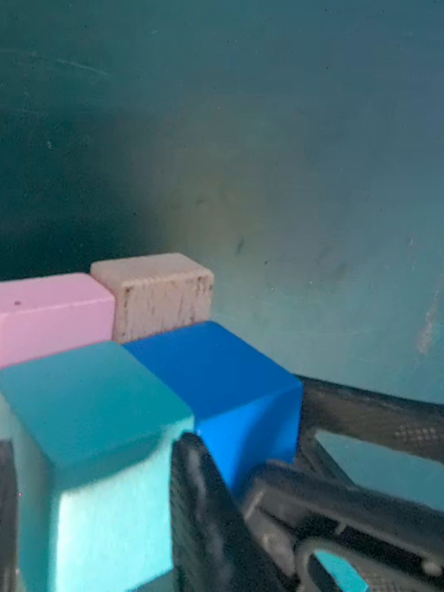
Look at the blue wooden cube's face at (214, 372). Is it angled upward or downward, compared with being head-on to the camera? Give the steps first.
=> Normal (right, down, forward): [0.25, -0.84, -0.48]
Result: Upward.
